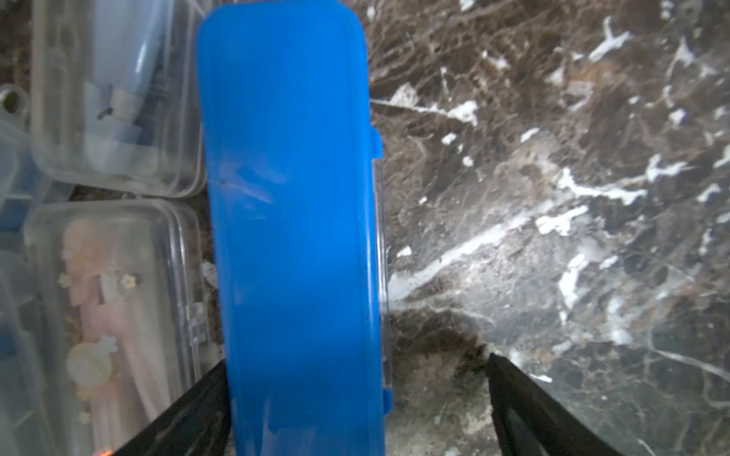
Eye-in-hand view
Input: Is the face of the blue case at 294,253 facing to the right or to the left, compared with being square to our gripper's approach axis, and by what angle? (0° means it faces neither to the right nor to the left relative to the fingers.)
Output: right by 1 deg
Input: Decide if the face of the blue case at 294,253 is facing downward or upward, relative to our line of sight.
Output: down
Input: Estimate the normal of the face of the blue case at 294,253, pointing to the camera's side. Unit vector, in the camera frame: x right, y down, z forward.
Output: (0.03, 0.08, -1.00)
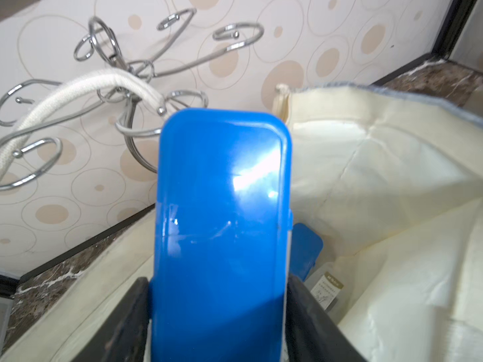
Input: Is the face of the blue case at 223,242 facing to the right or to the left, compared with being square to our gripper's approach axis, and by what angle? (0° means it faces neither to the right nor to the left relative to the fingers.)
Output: left by 3 deg
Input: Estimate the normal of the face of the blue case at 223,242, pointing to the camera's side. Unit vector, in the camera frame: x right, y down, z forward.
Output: (0.07, 0.04, -1.00)
